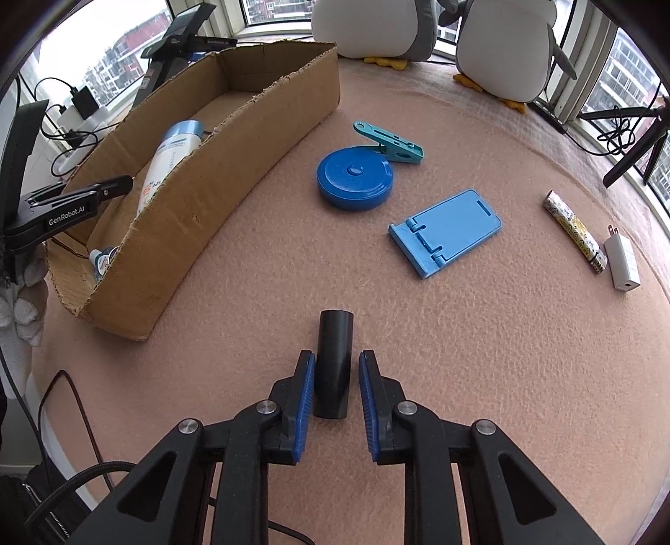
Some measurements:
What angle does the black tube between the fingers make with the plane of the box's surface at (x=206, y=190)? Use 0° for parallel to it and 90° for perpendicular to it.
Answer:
26 deg.
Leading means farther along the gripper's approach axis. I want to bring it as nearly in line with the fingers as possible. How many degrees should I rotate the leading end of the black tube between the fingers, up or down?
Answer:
Turn it 59 deg down.
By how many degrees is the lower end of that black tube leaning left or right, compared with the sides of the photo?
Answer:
5 deg left.
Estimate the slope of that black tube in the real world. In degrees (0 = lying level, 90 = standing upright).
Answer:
2 deg.
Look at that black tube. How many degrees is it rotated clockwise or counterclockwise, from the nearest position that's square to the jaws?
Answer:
5 deg clockwise.
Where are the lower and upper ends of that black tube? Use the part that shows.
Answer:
(x=328, y=419) and (x=338, y=309)
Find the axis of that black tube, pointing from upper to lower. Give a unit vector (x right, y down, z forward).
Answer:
x=-0.09, y=0.93, z=-0.35
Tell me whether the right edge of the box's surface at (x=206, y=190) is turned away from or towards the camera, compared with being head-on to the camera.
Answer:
Away from the camera.
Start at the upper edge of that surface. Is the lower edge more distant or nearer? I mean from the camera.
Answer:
More distant.
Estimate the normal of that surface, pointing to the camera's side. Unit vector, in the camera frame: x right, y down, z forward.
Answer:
x=0.86, y=0.49, z=-0.15
